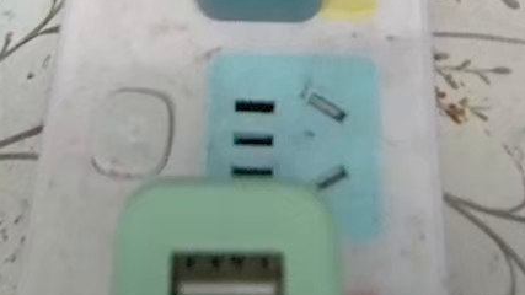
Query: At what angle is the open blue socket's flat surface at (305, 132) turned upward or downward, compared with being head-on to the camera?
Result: 18 degrees up
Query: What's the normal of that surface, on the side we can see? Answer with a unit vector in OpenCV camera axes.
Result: [-0.02, -0.30, -0.95]
